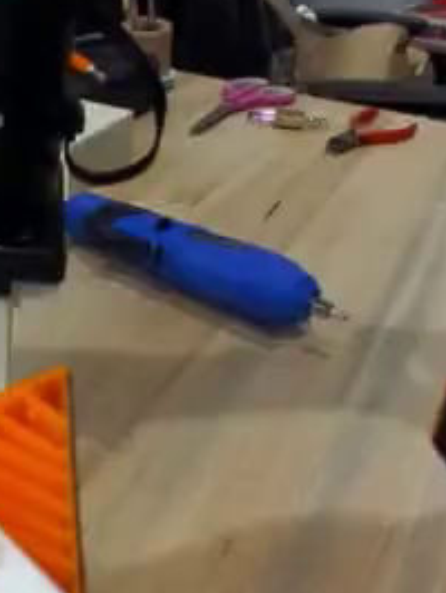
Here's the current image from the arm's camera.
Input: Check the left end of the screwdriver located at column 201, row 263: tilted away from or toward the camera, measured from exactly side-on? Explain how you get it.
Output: Ends: left column 65, row 208; right column 343, row 320
Axis, right to left (right, down, forward): (-0.83, -0.36, 0.43)
Result: away from the camera
